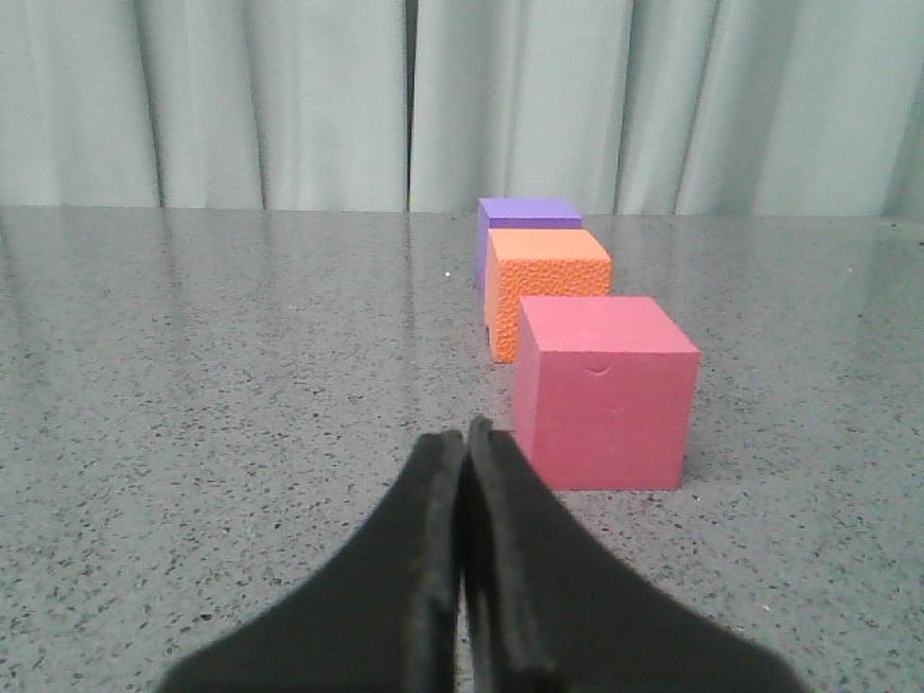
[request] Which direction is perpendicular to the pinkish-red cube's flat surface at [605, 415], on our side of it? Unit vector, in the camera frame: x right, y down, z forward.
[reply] x=0.02, y=0.41, z=-0.91
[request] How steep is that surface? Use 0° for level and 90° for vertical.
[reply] 89°
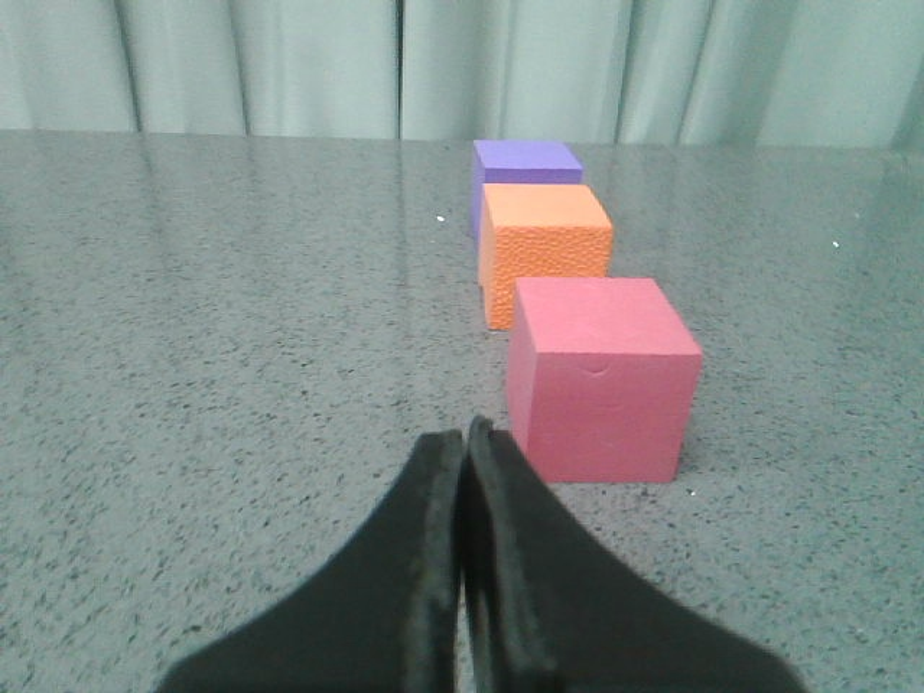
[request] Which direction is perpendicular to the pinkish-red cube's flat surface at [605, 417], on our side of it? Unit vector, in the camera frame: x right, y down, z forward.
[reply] x=0.02, y=0.54, z=-0.84
